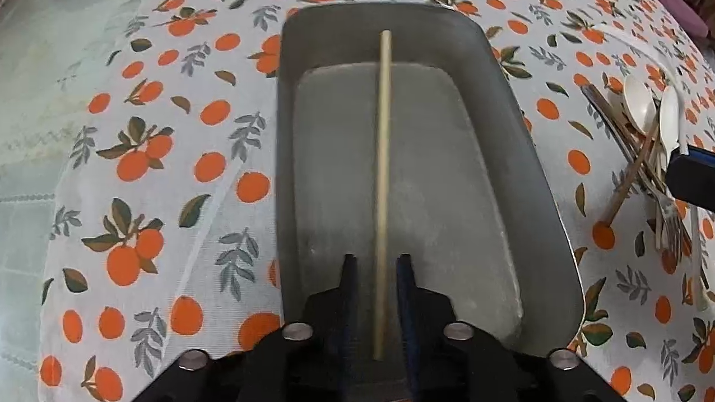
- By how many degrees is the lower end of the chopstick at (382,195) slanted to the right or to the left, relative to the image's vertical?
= 1° to the left
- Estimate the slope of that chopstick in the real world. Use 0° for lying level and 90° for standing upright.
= 2°
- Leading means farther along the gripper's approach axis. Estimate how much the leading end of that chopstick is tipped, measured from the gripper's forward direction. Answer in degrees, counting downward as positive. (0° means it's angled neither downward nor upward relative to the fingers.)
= -49
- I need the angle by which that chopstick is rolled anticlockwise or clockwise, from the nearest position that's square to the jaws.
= 2° clockwise
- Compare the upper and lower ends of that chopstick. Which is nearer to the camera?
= the lower end
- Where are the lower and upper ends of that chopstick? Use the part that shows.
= (378,360) and (384,30)
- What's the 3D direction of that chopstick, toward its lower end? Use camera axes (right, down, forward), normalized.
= (-0.04, 0.93, -0.37)
